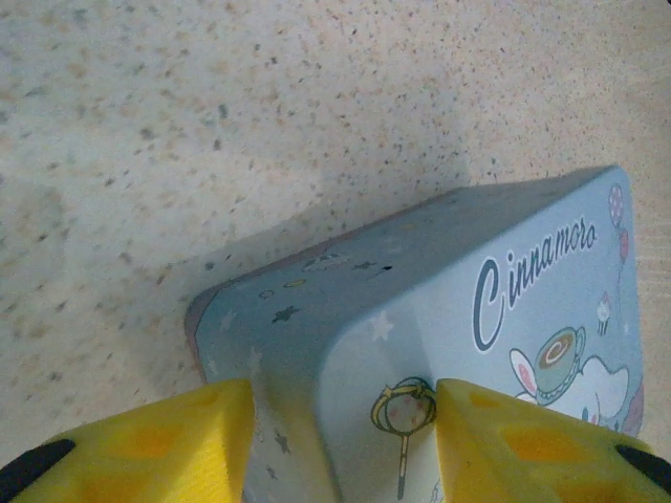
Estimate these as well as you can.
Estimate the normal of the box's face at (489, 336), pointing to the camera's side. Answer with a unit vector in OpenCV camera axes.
x=0.60, y=0.02, z=-0.80
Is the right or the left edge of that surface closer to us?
Left
